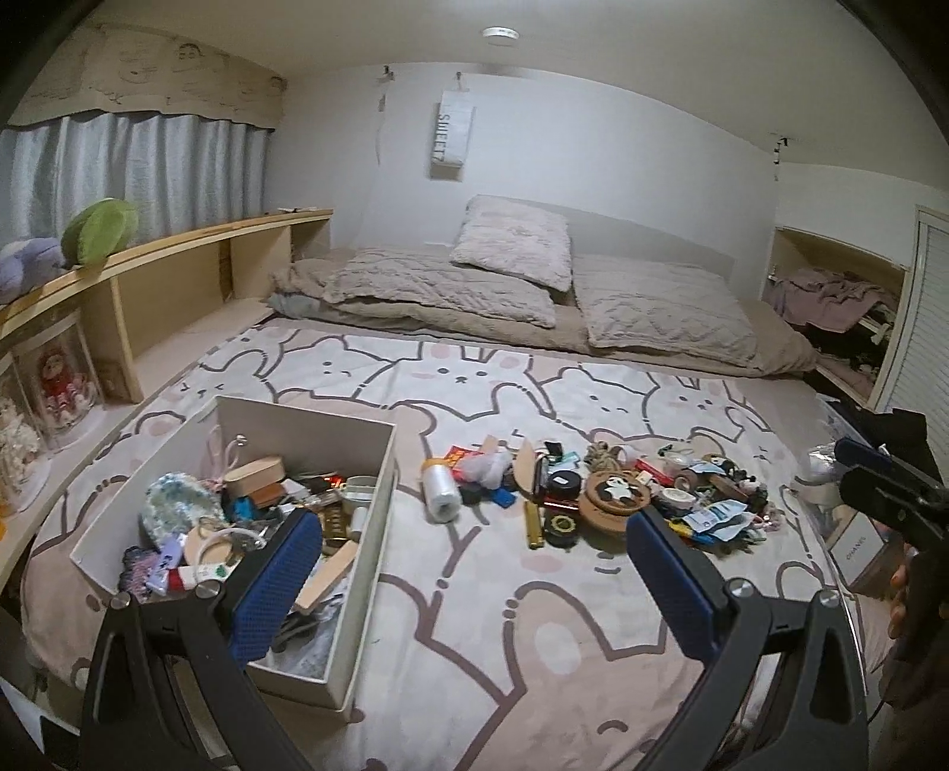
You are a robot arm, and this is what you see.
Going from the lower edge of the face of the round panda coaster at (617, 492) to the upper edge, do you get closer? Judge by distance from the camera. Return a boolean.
false
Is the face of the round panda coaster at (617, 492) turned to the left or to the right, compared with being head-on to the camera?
right
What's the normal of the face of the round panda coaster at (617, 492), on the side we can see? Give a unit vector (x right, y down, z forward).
[0.08, -0.93, -0.36]
